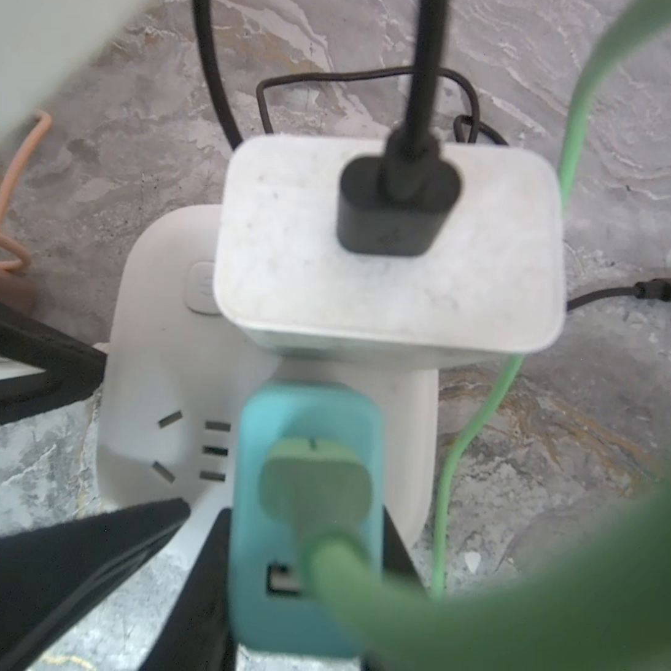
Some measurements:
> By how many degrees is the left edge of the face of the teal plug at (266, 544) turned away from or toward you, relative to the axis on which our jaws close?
4 degrees away
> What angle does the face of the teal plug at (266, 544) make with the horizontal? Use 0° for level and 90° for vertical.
1 degree
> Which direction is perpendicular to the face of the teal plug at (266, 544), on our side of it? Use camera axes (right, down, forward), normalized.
x=0.06, y=-0.07, z=-1.00
